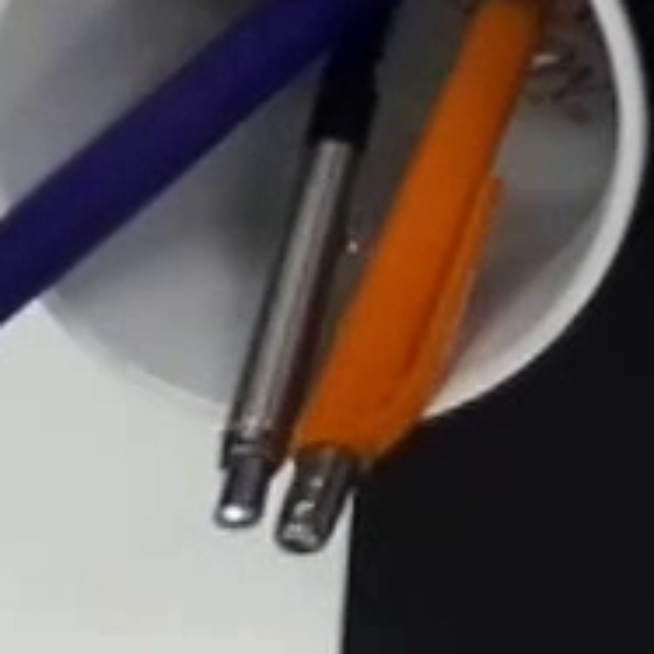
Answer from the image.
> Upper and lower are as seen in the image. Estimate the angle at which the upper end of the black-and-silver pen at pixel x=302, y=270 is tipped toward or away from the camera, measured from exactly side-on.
33 degrees away
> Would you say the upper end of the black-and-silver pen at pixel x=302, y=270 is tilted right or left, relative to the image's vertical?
right
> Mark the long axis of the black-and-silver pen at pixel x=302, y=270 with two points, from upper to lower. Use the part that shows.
x=367, y=24 and x=233, y=529
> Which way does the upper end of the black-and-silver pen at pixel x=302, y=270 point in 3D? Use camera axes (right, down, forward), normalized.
(0.16, -0.83, 0.53)
